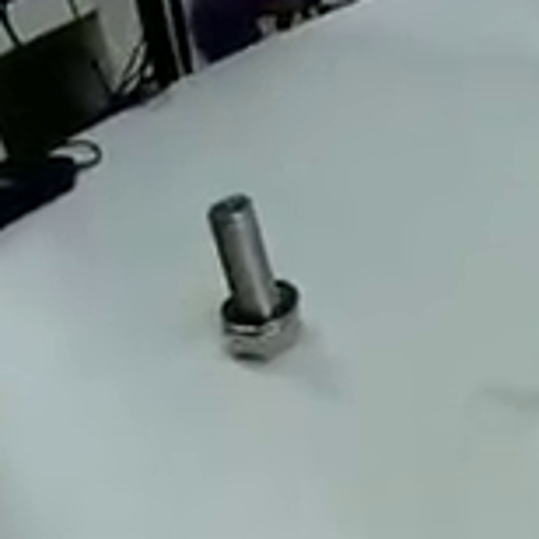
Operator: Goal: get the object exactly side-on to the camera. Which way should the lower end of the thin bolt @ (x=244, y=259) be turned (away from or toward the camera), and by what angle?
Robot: Turn it 28° toward the camera.
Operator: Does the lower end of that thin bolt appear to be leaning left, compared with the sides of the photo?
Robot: No.
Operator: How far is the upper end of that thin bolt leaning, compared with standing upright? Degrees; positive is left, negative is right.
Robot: 0
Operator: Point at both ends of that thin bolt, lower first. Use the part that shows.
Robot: (x=263, y=321) and (x=226, y=197)
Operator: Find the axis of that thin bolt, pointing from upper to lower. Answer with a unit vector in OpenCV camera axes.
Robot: (0.25, 0.84, 0.49)
